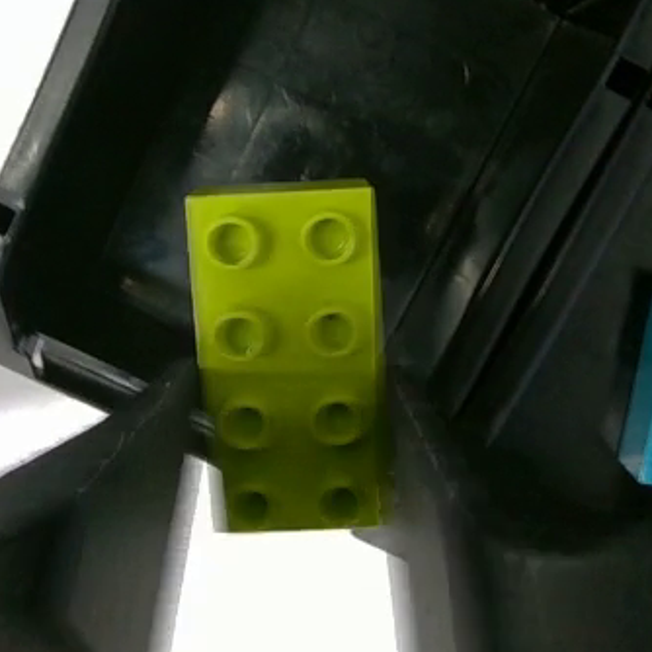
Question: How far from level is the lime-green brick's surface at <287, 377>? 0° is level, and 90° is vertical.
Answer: 7°

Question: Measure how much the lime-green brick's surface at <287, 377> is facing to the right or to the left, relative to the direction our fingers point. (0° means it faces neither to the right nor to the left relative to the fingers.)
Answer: Right by 5°

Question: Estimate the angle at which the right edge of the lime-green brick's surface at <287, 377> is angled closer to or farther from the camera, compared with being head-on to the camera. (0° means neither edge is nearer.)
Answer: Farther by 1°

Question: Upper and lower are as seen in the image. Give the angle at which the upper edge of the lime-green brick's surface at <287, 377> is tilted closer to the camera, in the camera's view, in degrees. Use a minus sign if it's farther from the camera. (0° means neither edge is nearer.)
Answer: 19

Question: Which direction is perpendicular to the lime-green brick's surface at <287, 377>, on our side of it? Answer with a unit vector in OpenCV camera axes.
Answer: [0.07, 0.26, -0.96]

